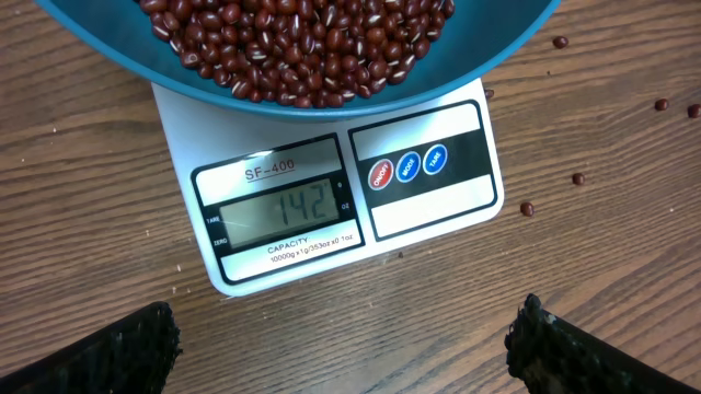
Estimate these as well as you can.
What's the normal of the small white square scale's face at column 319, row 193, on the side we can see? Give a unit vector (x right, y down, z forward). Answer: (0.17, 0.07, -0.98)
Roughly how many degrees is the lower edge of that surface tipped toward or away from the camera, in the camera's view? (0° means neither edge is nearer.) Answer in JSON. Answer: {"direction": "away", "degrees": 3}
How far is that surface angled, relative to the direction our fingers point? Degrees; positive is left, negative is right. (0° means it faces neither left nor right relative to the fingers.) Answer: -11
